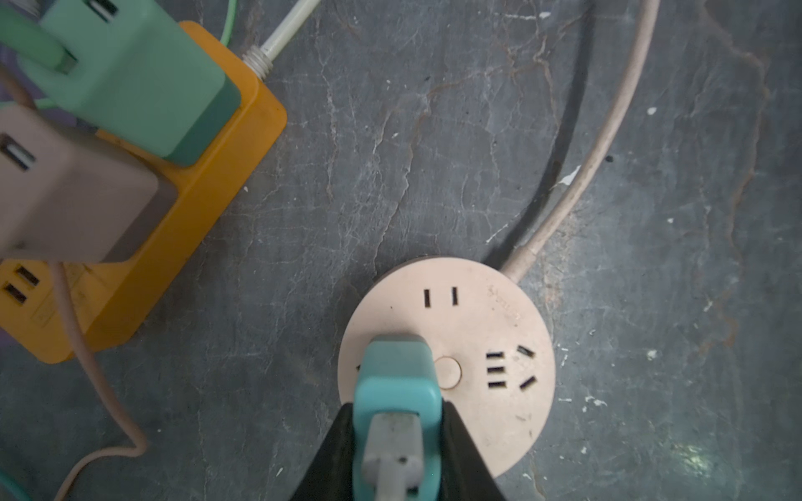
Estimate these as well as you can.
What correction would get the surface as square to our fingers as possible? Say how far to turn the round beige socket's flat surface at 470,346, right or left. Turn it 1 deg right.
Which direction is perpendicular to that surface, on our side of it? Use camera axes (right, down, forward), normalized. (0.00, 0.00, -1.00)
